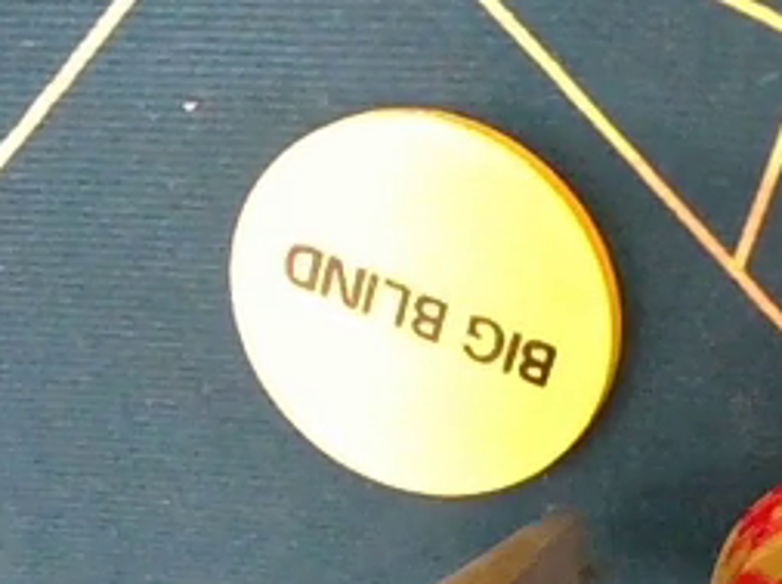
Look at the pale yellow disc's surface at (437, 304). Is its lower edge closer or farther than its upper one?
Farther.
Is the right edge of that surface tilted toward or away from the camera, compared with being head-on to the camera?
Toward.
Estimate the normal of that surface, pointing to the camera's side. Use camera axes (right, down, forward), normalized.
x=-0.44, y=0.26, z=-0.86
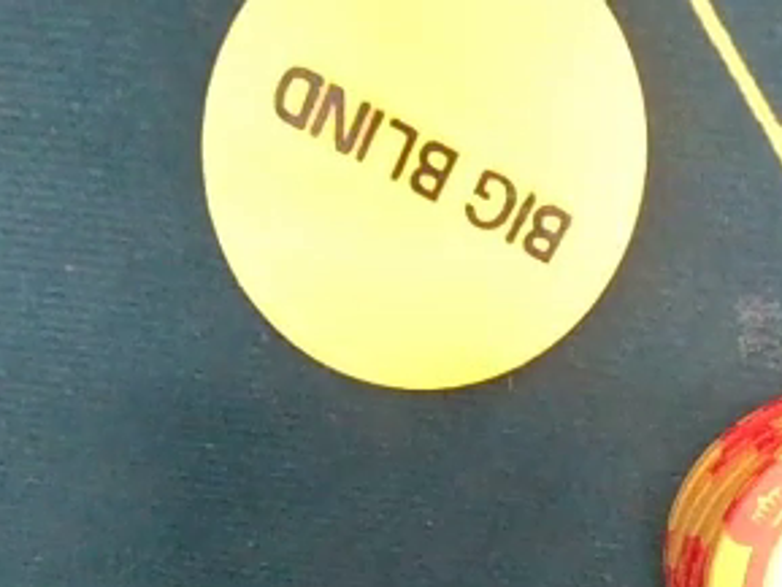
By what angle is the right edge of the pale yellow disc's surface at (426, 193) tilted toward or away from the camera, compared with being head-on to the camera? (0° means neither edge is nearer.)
Toward by 3 degrees.
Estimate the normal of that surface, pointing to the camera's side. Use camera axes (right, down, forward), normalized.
x=-0.09, y=0.11, z=-0.99
